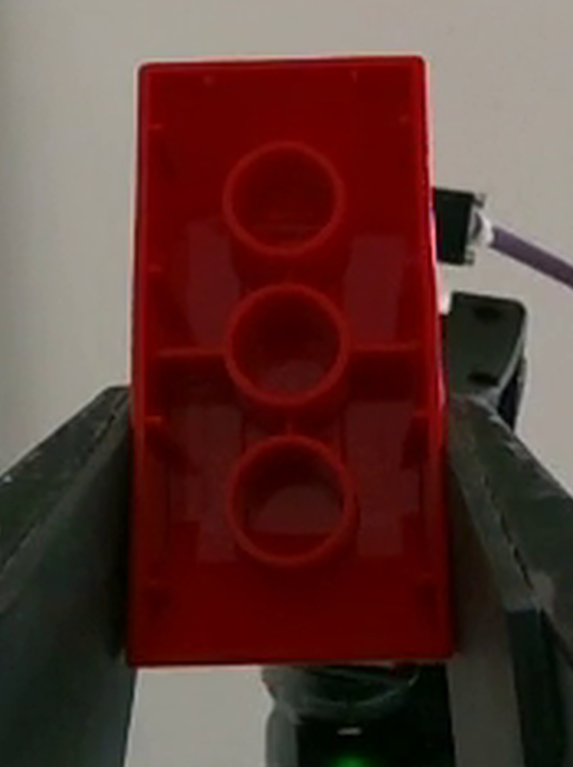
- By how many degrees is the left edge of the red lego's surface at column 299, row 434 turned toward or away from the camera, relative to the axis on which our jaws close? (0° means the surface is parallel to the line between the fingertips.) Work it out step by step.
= Normal (right, down, forward): x=-0.05, y=-0.23, z=-0.97
Line between the fingertips: x=1.00, y=0.00, z=-0.06
Result: toward by 1°
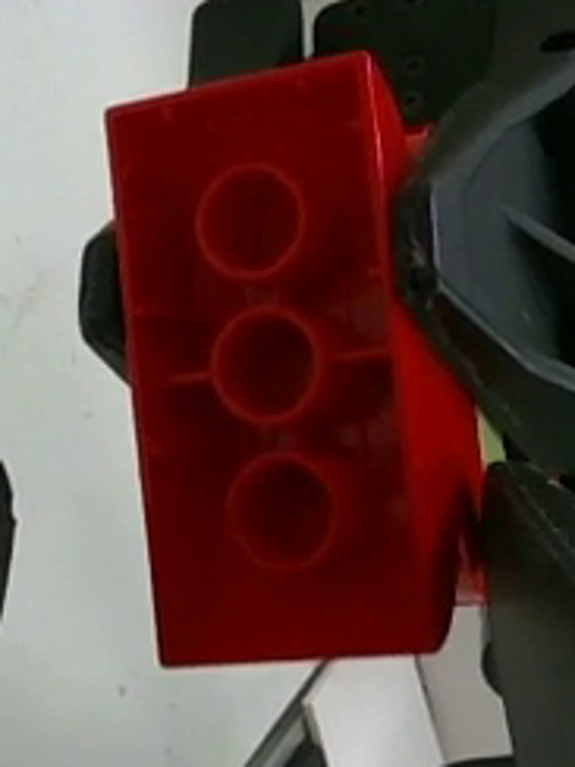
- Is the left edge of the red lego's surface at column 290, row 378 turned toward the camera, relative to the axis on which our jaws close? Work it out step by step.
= Normal (right, down, forward): x=-0.27, y=0.03, z=-0.96
Line between the fingertips: x=1.00, y=-0.01, z=-0.02
Result: no
